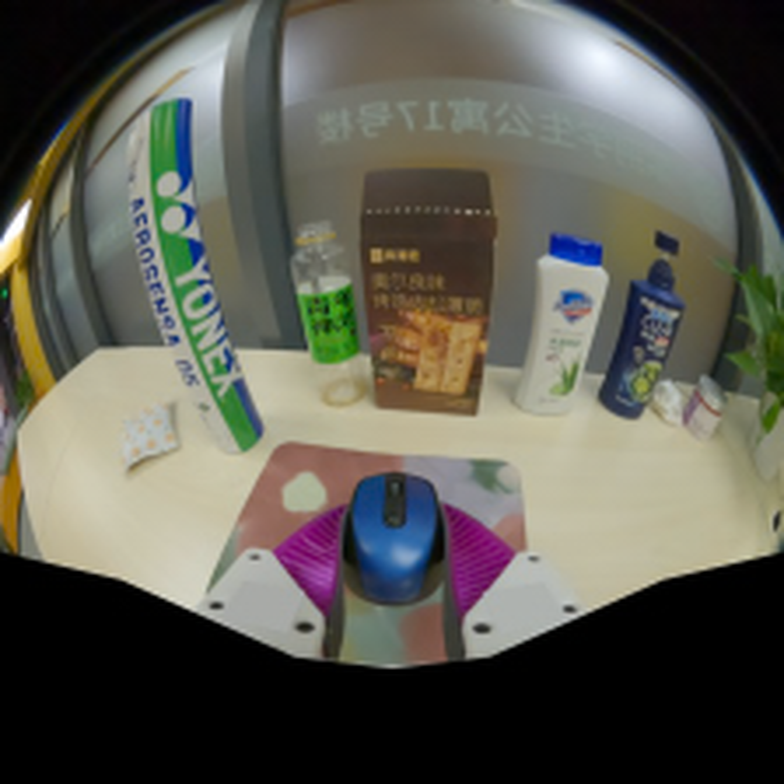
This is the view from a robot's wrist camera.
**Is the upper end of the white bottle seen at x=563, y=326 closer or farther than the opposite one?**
Closer.

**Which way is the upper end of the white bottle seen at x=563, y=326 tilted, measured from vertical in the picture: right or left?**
Right.

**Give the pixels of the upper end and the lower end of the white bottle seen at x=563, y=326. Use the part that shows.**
x=578, y=237 and x=538, y=415

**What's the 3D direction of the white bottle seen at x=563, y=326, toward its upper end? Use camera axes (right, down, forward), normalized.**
[-0.03, -0.80, -0.60]

